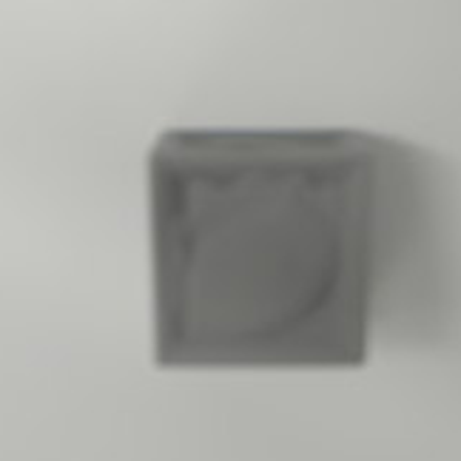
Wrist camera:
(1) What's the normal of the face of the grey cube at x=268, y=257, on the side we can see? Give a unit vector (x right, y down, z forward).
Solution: (-0.02, 0.12, -0.99)
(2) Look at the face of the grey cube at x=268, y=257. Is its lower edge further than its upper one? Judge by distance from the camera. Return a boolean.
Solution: True
